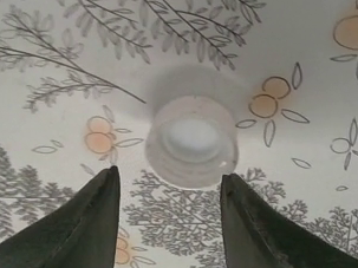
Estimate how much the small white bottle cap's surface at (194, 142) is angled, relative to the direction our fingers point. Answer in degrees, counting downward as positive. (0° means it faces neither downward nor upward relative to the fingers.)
-20

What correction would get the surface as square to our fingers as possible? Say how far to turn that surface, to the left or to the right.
Turn it 3° right

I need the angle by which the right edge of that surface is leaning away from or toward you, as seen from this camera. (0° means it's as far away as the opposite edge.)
1° toward

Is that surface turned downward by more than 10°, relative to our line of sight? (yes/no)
Yes

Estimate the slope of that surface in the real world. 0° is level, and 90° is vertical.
3°

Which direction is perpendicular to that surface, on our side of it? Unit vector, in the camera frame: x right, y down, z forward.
[-0.04, 0.52, -0.85]

